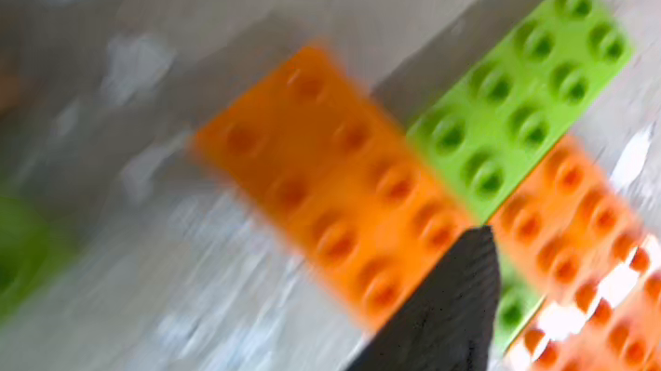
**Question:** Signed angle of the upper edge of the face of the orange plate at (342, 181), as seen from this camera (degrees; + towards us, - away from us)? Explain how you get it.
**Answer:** Normal (right, down, forward): [0.06, 0.13, -0.99]
Result: 7

